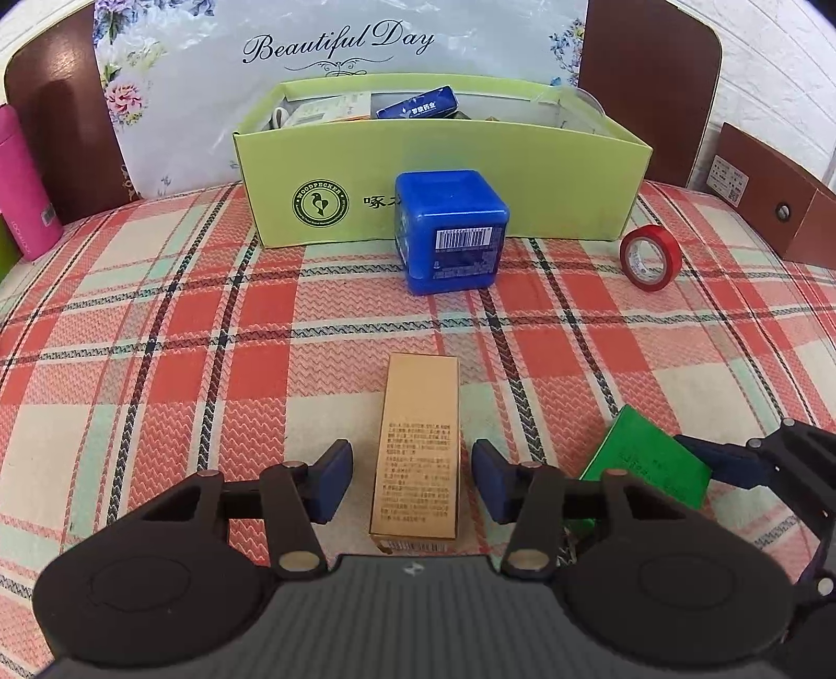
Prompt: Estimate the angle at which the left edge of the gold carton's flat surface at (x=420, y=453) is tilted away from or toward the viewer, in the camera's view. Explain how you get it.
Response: Normal (right, down, forward): x=0.01, y=-0.64, z=-0.77
Result: 1° toward the viewer

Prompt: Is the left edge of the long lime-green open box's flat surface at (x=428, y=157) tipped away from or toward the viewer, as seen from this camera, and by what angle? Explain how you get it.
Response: Normal (right, down, forward): x=0.12, y=0.78, z=-0.62
Result: 9° toward the viewer

